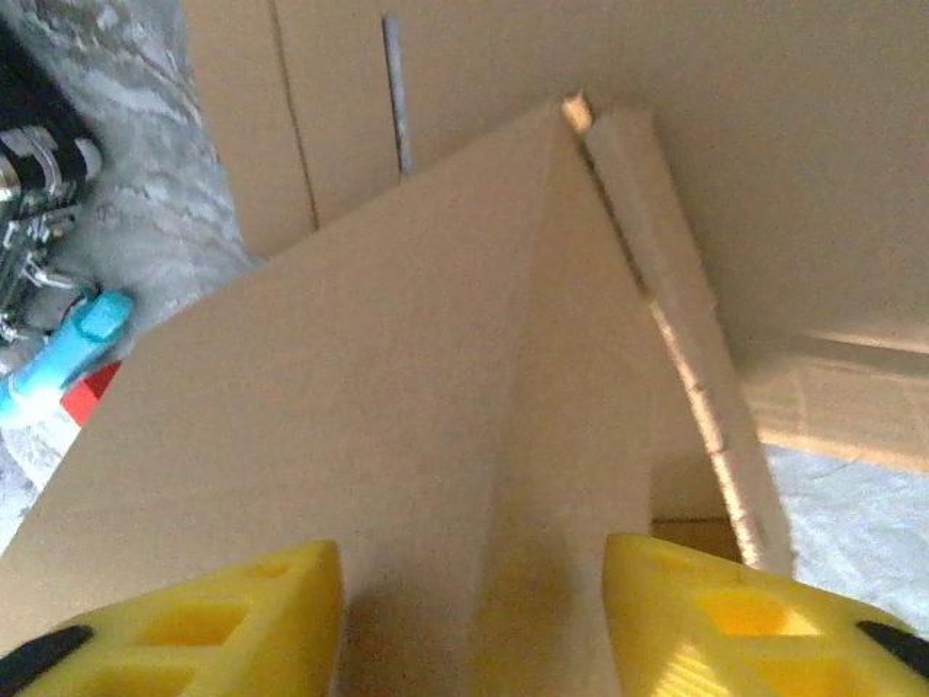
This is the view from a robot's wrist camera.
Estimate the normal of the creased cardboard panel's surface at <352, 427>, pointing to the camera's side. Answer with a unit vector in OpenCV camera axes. (-0.59, -0.54, -0.60)
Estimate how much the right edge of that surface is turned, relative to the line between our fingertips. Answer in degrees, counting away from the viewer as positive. -35
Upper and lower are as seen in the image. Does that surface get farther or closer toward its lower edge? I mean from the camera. Closer
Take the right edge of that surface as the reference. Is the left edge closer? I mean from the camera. Nope
